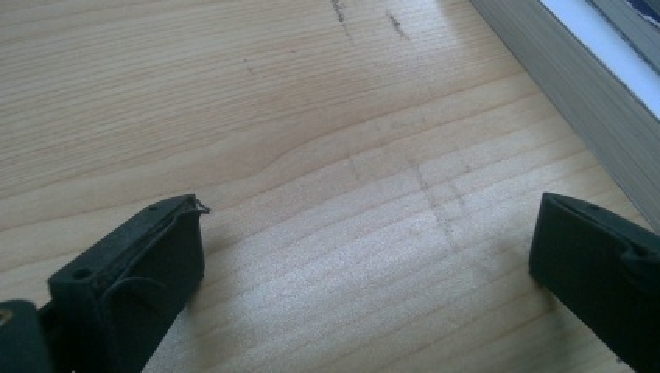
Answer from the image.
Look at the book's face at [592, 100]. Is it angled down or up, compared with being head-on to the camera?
down
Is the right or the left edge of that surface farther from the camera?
left
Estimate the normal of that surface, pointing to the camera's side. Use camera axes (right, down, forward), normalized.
[-0.94, 0.29, -0.15]
